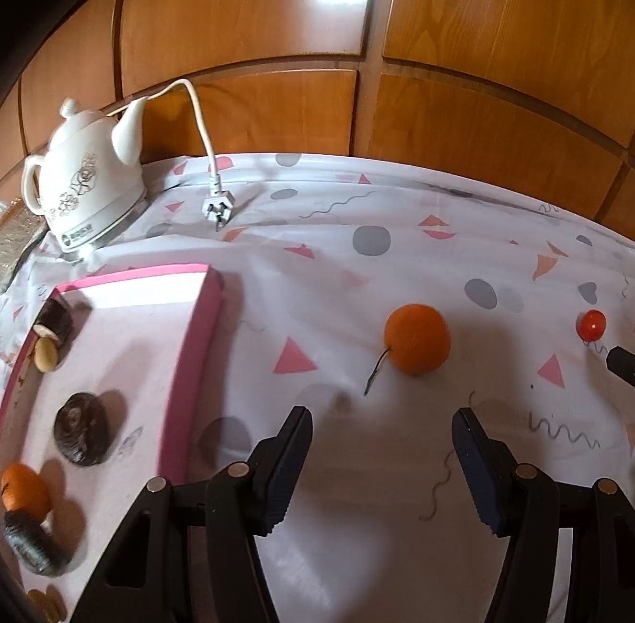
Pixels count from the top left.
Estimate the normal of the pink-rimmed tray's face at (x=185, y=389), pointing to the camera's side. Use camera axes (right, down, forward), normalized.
x=1.00, y=0.02, z=-0.02
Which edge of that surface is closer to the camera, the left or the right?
The left edge.
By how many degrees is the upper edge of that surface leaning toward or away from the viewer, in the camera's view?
5 degrees toward the viewer.
